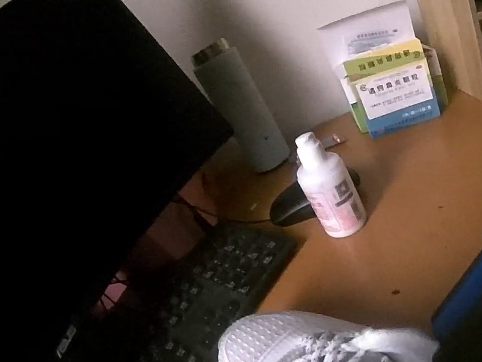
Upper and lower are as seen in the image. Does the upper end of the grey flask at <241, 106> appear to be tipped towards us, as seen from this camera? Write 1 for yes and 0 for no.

1

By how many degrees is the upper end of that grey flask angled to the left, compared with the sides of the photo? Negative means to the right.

32

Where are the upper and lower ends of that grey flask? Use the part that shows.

<205, 47> and <279, 166>

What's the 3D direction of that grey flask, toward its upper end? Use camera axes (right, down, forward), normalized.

x=-0.54, y=-0.76, z=-0.37

